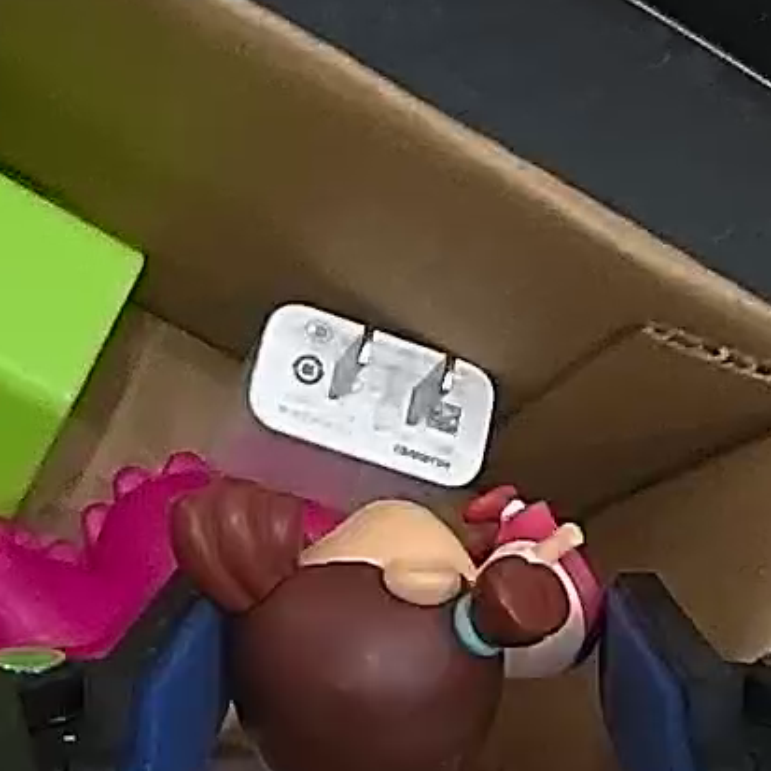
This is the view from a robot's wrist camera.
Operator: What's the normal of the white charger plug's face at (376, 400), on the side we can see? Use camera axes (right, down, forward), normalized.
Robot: [0.29, -0.29, -0.91]
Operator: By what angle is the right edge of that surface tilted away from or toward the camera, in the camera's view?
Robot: 17 degrees away from the camera.
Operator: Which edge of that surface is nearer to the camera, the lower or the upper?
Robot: The lower edge.
